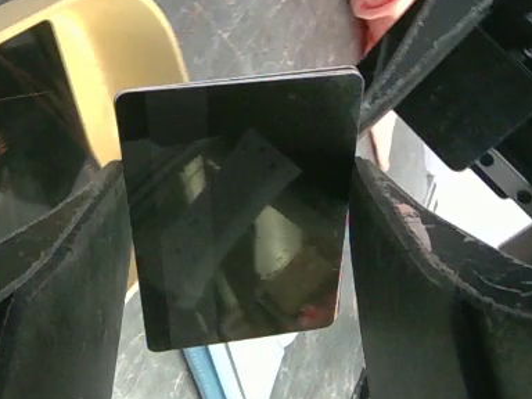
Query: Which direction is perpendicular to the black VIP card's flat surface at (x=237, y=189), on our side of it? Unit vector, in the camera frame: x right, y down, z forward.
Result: x=0.16, y=0.64, z=-0.75
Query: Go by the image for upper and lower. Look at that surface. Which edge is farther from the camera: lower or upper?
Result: Lower.
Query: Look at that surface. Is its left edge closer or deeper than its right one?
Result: Closer.
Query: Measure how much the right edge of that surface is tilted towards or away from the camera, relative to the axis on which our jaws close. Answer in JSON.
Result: {"direction": "away", "degrees": 8}
